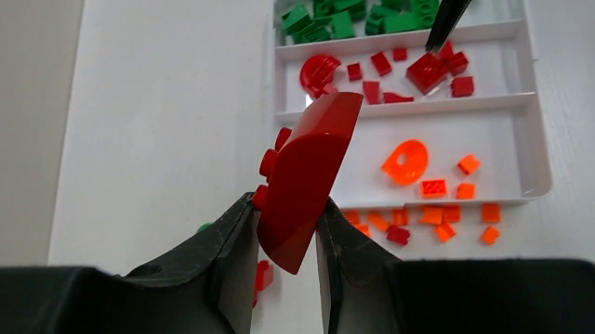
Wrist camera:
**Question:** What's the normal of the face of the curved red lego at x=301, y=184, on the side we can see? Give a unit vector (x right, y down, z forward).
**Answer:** (-0.17, 0.53, -0.83)

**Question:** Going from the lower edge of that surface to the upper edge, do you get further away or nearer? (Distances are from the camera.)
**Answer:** Nearer

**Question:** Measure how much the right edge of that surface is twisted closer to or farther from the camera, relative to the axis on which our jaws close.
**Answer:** Closer by 9 degrees

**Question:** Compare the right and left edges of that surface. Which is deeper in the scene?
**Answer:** Left

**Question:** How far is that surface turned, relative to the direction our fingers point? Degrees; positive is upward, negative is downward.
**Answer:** 19

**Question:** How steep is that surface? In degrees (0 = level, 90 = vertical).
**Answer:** 45 degrees

